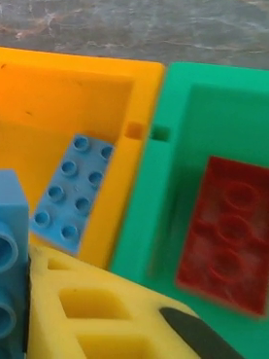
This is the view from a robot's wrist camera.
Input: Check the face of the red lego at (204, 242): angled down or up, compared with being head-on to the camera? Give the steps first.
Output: Normal (right, down, forward): x=-0.03, y=-0.36, z=-0.93
Result: Up
